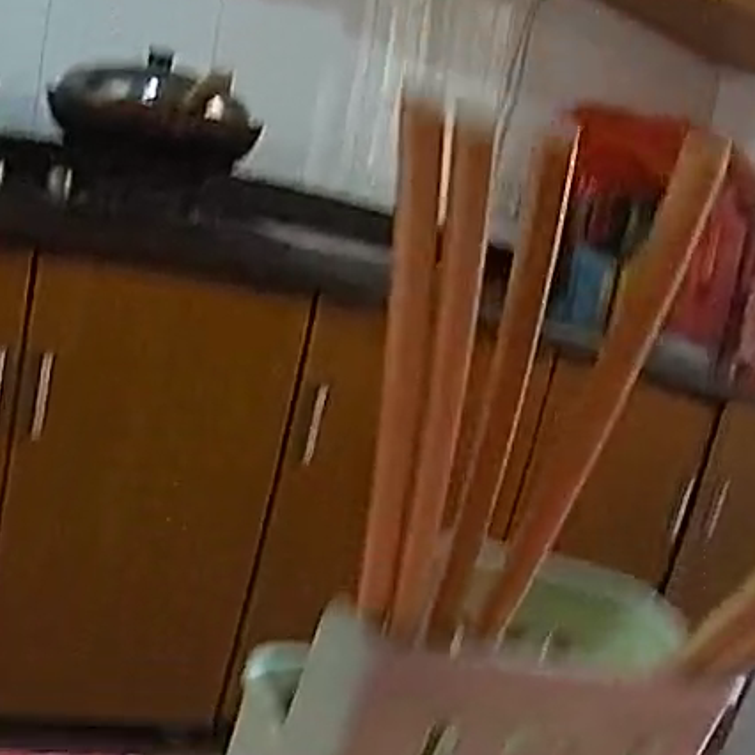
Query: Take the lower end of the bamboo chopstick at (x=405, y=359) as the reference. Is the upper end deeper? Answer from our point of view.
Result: nope
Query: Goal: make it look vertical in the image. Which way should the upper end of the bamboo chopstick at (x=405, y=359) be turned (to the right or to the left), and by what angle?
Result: turn it 5 deg left
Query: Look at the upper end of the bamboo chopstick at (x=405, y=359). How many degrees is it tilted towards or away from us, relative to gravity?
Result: 29 deg towards
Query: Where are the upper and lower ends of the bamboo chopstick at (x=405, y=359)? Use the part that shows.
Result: (x=420, y=98) and (x=372, y=621)
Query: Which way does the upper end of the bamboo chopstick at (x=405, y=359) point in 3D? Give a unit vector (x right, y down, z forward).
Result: [0.09, -0.80, -0.59]
